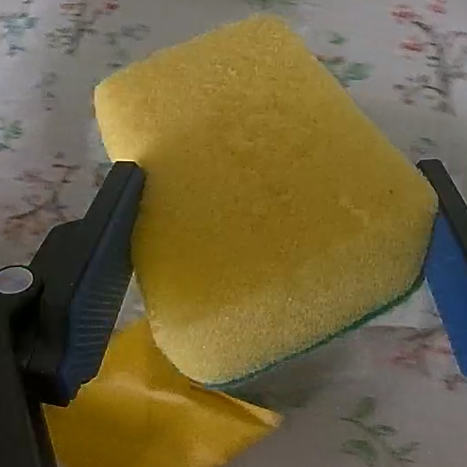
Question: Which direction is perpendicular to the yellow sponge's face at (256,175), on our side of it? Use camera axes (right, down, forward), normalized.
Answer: [-0.21, -0.52, -0.83]

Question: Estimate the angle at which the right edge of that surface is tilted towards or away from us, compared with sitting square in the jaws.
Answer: Towards us by 9 deg

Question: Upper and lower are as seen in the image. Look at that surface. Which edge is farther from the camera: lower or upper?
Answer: The upper edge

